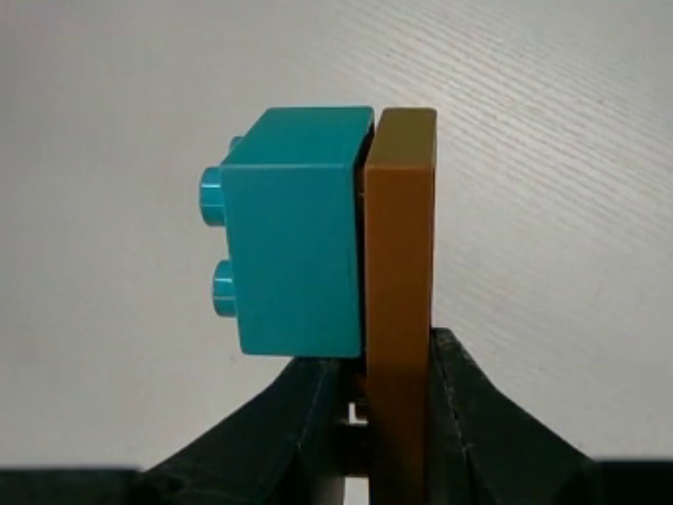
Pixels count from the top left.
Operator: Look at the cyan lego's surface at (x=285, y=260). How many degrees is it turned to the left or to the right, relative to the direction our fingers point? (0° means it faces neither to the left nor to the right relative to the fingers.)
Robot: 7° to the left
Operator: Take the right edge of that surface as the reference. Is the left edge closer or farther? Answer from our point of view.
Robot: farther
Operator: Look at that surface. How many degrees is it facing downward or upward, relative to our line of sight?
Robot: 25° downward
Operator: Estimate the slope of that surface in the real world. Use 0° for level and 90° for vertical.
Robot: 37°
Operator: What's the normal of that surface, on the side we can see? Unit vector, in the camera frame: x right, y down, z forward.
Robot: [-0.17, 0.40, -0.90]
